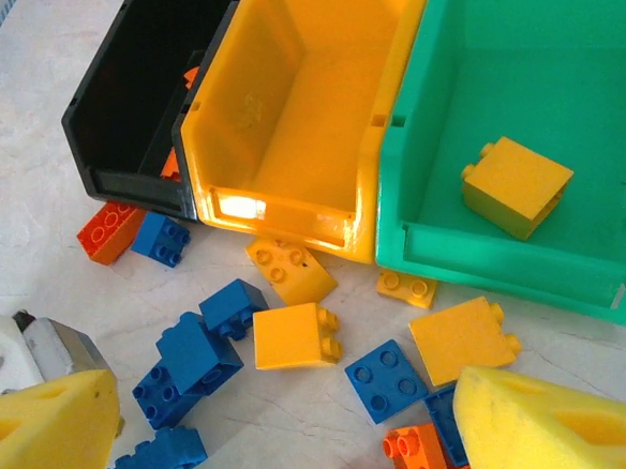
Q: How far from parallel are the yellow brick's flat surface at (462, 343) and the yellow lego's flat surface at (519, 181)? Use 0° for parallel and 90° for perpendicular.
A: 1°
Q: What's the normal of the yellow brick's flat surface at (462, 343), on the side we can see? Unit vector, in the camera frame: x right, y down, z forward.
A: x=-0.31, y=-0.34, z=-0.88
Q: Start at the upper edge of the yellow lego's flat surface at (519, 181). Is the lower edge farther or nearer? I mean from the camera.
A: nearer
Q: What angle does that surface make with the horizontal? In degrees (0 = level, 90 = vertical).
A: 1°
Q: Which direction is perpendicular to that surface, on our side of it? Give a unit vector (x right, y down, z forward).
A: x=-0.31, y=-0.32, z=-0.89
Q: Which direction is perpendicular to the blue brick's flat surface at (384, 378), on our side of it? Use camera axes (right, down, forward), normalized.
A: x=-0.36, y=-0.37, z=-0.86
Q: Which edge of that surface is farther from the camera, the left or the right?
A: left
